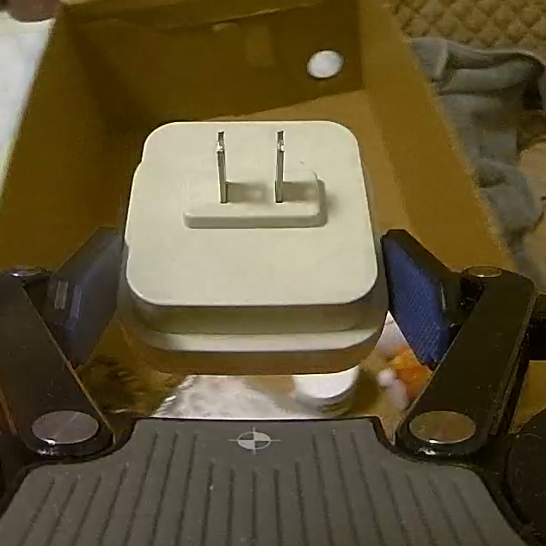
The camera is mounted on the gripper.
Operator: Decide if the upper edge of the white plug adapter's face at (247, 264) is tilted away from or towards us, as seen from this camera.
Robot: away
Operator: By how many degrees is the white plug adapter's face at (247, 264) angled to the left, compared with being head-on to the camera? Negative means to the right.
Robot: 3
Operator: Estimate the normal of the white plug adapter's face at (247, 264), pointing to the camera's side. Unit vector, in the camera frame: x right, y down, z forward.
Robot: x=-0.02, y=-0.54, z=-0.84
